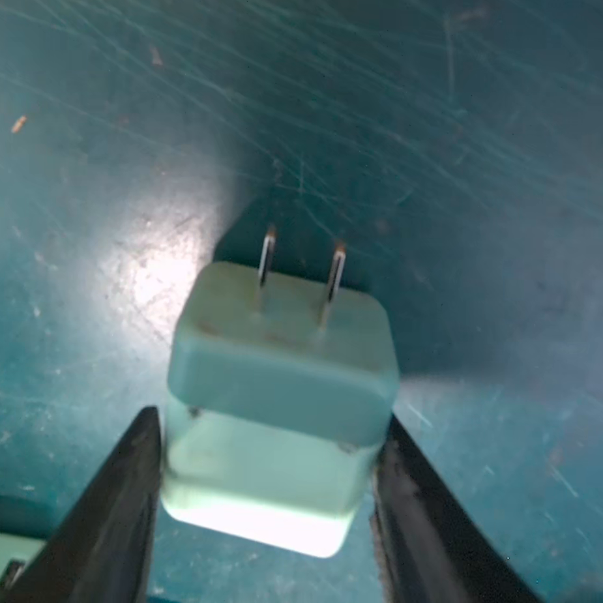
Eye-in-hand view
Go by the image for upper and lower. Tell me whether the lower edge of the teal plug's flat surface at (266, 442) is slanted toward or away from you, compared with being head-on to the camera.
Away

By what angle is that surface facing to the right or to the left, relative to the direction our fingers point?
5 deg left

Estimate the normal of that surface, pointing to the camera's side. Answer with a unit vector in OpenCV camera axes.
[0.01, 0.44, -0.90]

